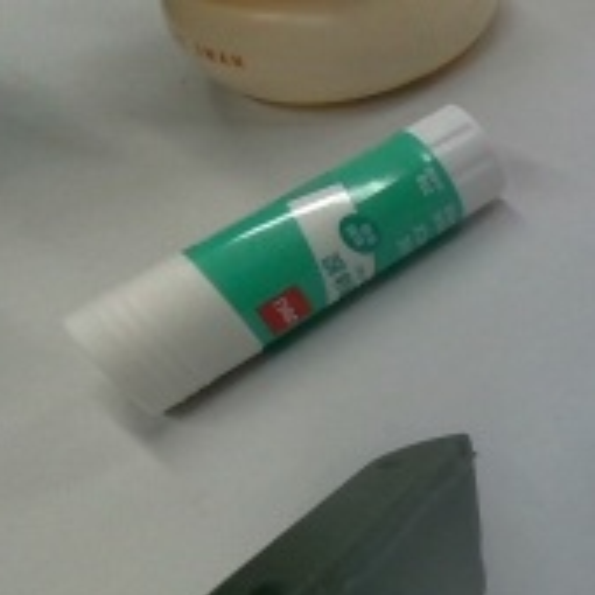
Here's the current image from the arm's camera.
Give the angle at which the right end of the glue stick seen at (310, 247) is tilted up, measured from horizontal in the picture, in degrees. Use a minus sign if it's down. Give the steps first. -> Ends: right (488, 143); left (103, 369)
Result: 30
